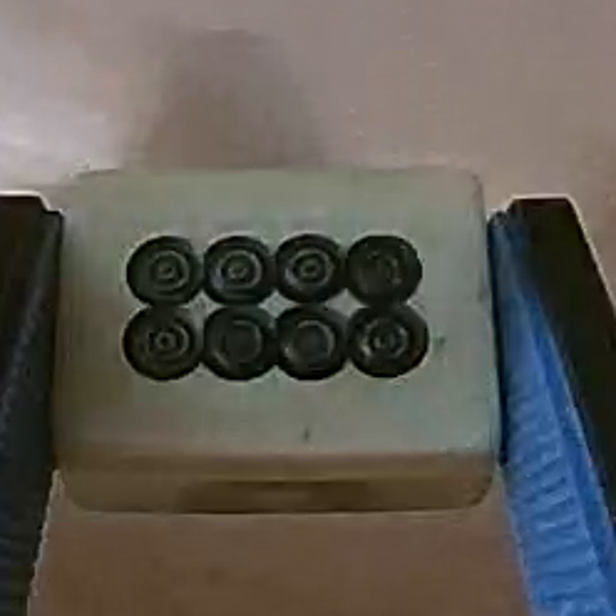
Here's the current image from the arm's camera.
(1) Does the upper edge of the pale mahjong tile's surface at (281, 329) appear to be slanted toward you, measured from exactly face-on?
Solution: Nope
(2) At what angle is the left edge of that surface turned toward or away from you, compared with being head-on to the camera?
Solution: Toward me by 1°
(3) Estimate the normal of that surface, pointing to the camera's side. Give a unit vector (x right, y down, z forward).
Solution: (0.03, -0.37, -0.93)
